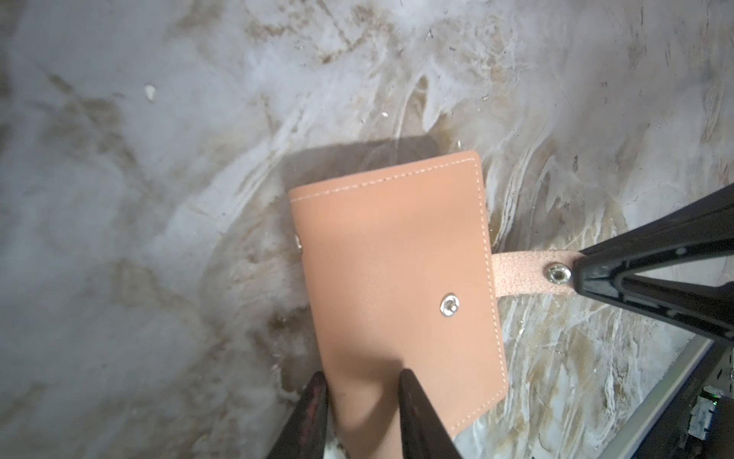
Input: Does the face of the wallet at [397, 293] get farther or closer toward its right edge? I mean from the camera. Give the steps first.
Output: Normal (right, down, forward): [0.42, 0.01, -0.91]
Result: farther
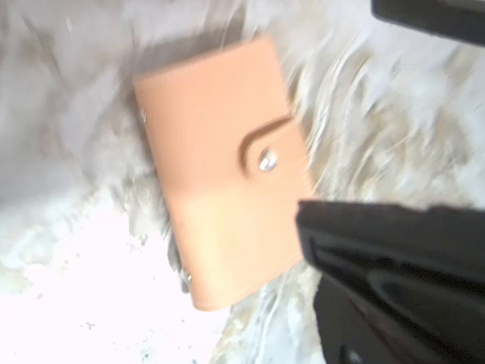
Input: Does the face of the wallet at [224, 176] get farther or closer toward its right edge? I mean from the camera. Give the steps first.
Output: Normal (right, down, forward): [0.54, 0.15, -0.83]
Result: farther
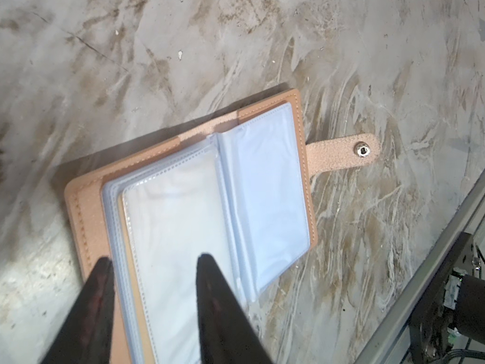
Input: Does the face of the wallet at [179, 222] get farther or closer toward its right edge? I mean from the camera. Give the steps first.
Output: Normal (right, down, forward): [0.76, 0.19, -0.62]
Result: farther
